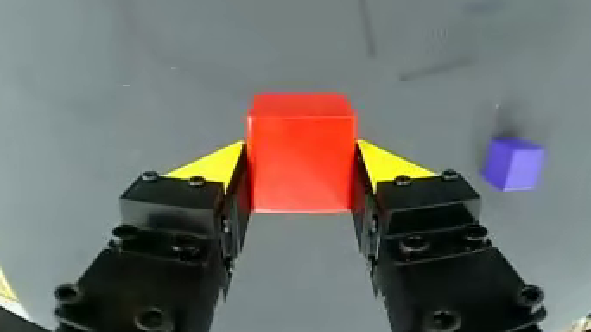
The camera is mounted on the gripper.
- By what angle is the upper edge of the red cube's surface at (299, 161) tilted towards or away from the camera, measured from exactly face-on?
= towards by 21 degrees
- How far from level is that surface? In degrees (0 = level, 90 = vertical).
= 4 degrees
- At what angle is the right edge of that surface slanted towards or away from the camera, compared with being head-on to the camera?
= 0 degrees
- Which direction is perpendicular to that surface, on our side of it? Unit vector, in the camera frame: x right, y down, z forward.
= (-0.01, 0.37, -0.93)
